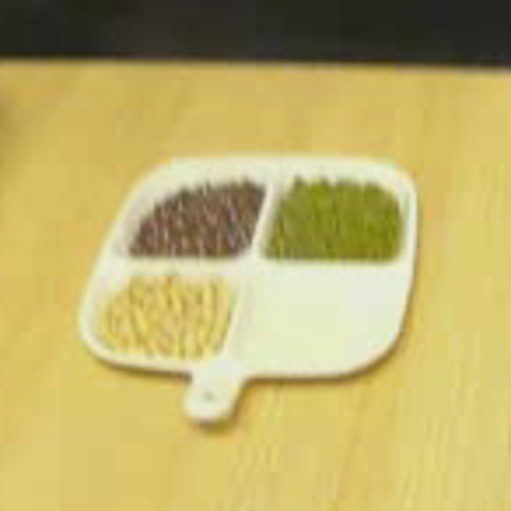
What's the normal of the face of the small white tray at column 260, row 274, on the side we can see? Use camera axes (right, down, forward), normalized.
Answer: x=-0.12, y=-0.75, z=-0.64
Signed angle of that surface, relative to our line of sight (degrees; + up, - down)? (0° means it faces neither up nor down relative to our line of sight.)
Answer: 48
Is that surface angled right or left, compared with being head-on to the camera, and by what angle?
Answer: left by 10°
